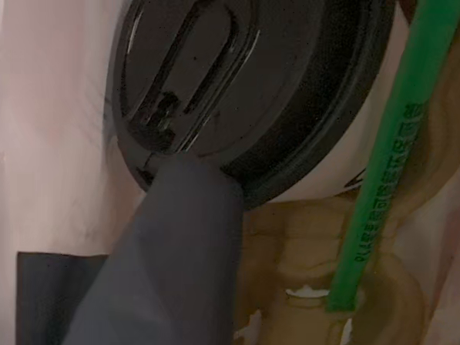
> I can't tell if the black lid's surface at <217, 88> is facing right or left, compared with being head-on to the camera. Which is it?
left
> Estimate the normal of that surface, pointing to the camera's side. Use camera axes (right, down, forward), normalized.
(-0.29, -0.03, -0.96)
